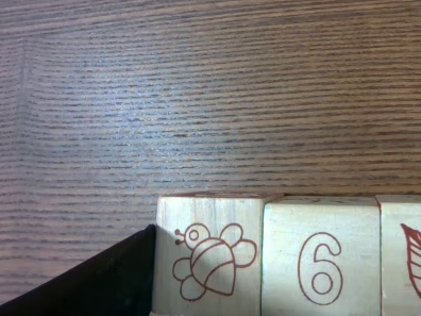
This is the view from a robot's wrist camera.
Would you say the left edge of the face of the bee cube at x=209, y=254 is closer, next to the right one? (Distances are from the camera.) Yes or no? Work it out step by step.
Normal (right, down, forward): [-0.42, -0.08, -0.90]
Result: No.
